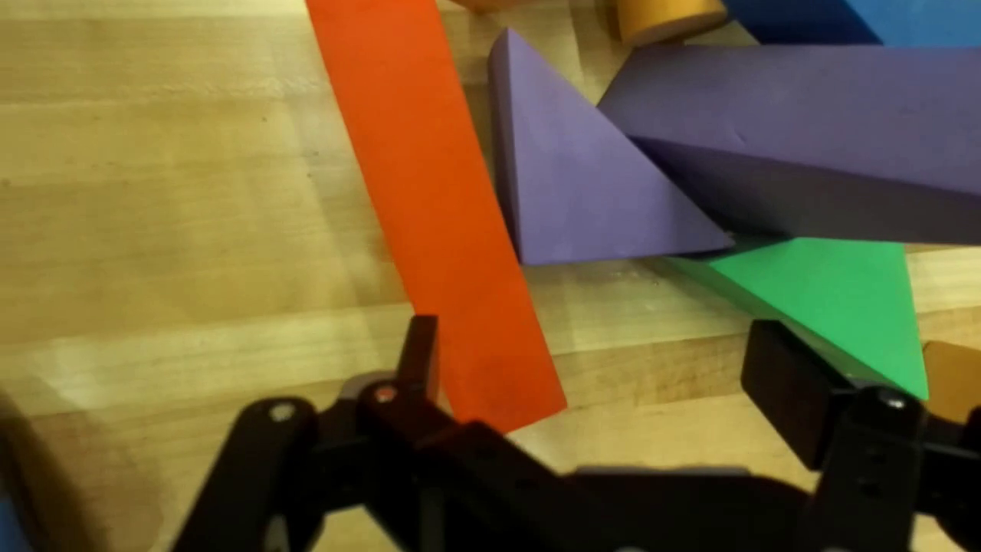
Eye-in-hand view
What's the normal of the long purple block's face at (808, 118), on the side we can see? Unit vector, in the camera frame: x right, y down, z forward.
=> [-0.67, -0.42, -0.61]
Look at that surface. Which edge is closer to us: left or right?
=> Right.
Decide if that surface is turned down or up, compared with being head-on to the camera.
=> Up.
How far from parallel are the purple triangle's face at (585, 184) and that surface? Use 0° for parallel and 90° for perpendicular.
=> 61°.
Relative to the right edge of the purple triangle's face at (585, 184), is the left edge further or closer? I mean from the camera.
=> Closer.
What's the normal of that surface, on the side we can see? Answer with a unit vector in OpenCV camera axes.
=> [0.14, 0.06, -0.99]
